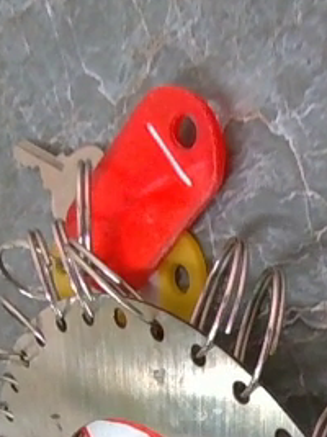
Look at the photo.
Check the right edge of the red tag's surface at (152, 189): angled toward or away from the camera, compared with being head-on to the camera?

toward the camera

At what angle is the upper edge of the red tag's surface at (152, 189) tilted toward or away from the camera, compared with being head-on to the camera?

7 degrees toward the camera

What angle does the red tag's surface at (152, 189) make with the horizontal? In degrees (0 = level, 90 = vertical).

5 degrees

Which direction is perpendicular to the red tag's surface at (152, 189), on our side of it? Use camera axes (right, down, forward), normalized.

x=-0.75, y=0.11, z=-0.66

